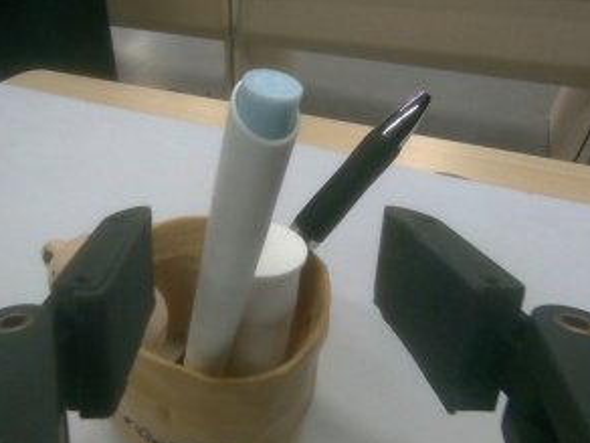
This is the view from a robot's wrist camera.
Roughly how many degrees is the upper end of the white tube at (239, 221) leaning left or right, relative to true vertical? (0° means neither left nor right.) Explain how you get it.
Ends: upper (275, 71); lower (202, 372)
Axis, lower to upper (right, down, forward): (0.26, -0.72, -0.65)
Up: (0.06, -0.78, -0.63)
Result: 11 degrees right
